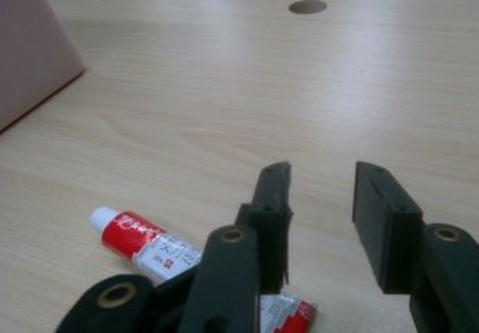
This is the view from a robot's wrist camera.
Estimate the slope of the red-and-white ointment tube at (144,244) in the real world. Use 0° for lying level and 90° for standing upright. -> 4°
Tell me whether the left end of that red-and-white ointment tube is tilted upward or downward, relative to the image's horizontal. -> Up
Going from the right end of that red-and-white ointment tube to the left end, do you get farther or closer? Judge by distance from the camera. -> Farther
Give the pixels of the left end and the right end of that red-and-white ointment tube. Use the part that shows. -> (91,214) and (192,272)
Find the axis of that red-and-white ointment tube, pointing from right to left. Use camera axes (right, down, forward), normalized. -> x=-0.82, y=-0.34, z=0.46
